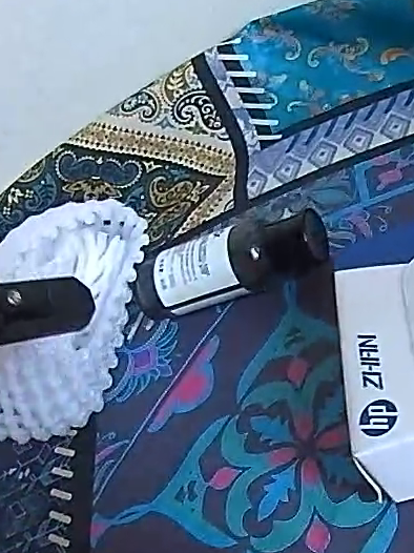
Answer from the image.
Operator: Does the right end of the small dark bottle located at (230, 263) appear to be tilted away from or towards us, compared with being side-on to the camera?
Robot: Towards us.
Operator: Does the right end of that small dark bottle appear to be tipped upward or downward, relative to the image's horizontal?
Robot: Upward.
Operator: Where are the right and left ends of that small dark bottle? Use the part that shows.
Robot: (326, 232) and (136, 298)
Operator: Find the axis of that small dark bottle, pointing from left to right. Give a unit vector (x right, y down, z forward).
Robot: [0.87, -0.29, -0.39]
